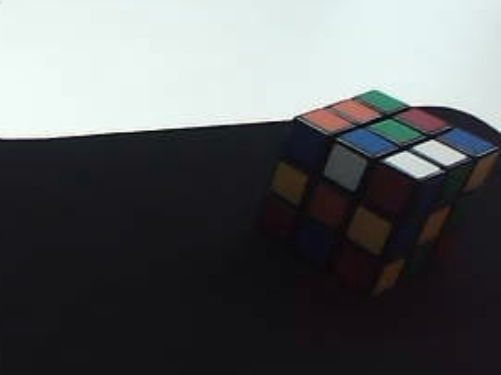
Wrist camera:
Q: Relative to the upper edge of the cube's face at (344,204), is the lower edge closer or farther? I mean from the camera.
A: Farther.
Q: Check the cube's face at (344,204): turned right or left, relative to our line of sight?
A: Left.
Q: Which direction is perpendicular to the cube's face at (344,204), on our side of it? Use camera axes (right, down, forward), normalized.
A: [-0.61, 0.25, -0.75]
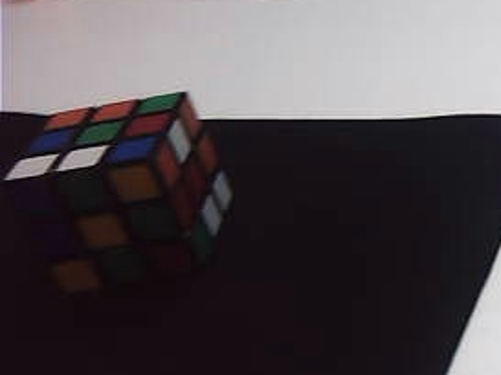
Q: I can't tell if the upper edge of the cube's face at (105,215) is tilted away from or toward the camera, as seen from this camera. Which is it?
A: Toward the camera.
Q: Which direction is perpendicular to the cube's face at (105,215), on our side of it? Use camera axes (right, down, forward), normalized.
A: [-0.16, 0.54, -0.83]
